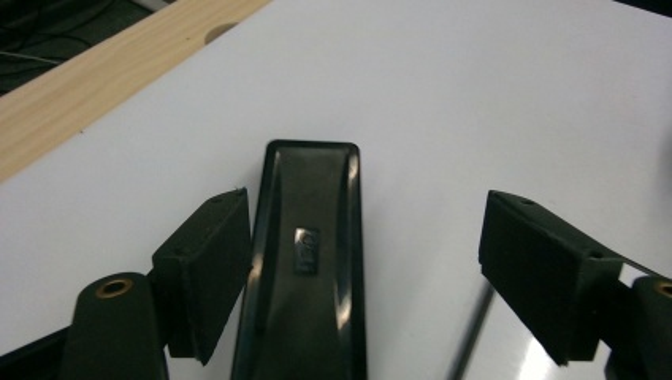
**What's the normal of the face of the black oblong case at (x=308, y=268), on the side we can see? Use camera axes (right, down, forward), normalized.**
[0.06, -0.52, -0.85]

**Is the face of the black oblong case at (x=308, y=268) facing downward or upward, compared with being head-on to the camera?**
up

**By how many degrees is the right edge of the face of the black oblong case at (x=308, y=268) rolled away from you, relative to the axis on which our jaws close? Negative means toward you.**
3

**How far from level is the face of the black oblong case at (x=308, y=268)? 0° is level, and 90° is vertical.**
1 degree

